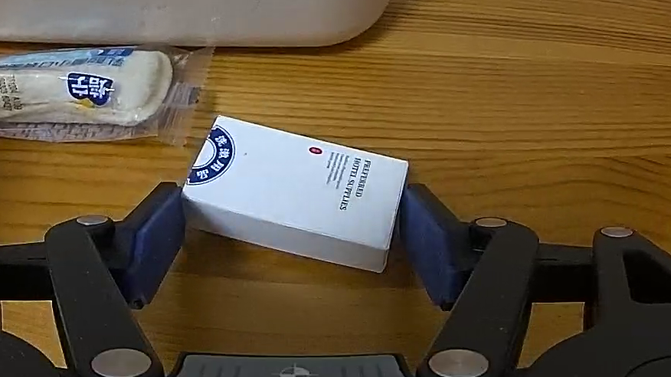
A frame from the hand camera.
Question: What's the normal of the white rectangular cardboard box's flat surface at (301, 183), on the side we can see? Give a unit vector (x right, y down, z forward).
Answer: x=0.05, y=-0.50, z=-0.87

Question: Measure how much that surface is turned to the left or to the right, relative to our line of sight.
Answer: 0 deg.

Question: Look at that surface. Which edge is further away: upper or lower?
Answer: Upper.

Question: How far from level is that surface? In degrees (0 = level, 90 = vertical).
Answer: 4 deg.

